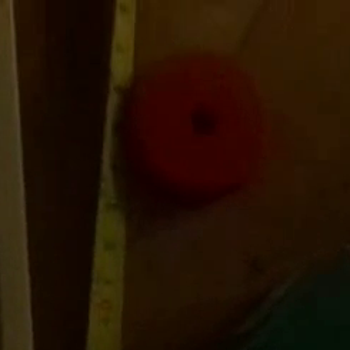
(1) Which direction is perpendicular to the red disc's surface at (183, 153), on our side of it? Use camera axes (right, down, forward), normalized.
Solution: [0.17, -0.26, -0.95]
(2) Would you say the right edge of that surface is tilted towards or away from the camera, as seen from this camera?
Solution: away
